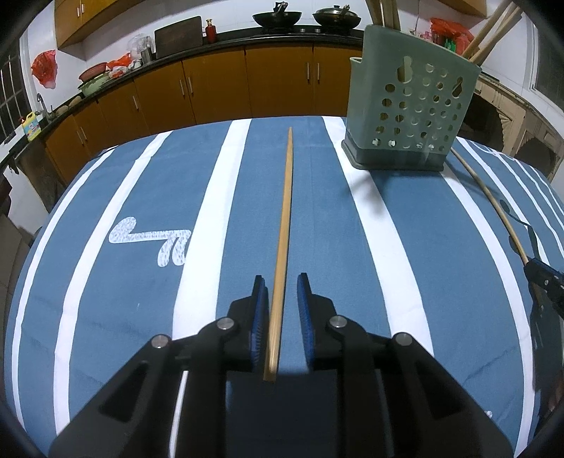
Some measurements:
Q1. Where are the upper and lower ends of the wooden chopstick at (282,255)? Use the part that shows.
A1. (292,127) and (271,381)

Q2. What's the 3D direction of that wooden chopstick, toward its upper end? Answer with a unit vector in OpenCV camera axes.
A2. x=0.07, y=-0.77, z=0.64

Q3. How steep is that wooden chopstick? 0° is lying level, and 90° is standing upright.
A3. 1 degree

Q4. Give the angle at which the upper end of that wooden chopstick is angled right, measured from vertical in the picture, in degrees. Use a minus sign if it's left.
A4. 5

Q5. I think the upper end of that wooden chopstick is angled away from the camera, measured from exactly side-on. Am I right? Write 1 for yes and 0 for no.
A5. 1

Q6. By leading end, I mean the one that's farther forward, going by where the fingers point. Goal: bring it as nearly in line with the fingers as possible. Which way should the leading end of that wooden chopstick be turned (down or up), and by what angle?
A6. turn it 35 degrees down

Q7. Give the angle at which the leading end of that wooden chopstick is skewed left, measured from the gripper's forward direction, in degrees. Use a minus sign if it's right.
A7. -5

